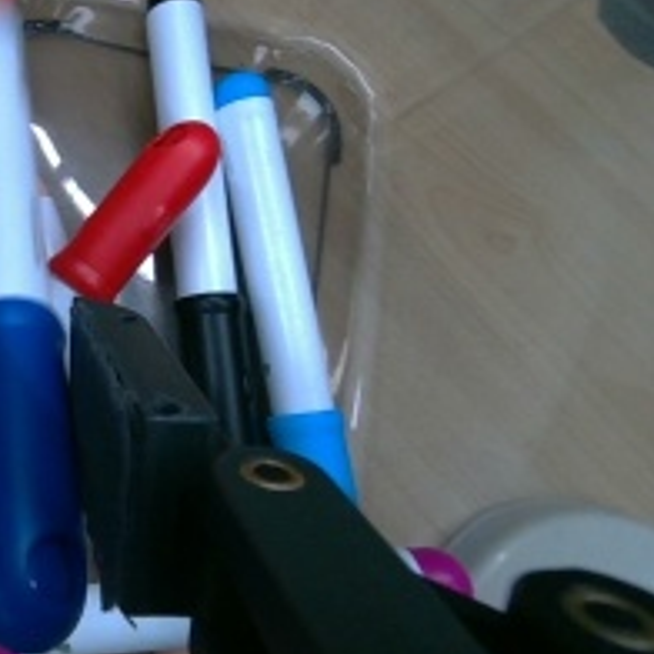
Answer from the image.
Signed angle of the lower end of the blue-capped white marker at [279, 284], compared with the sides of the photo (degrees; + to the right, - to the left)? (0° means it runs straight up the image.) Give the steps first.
Ends: lower [321, 501]; upper [238, 73]
Result: 11

